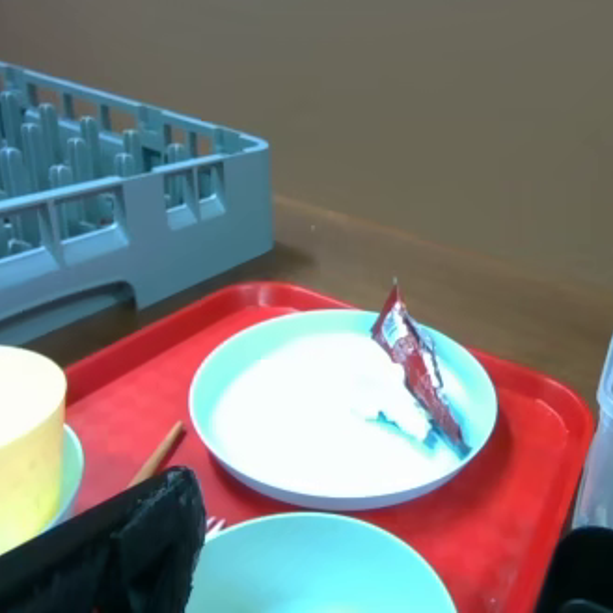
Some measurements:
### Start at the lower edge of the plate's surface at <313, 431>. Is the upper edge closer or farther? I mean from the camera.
farther

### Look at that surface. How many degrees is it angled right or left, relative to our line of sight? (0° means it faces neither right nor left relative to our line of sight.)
0 degrees

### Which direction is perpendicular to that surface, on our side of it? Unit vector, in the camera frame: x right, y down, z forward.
(0.02, -0.87, -0.49)

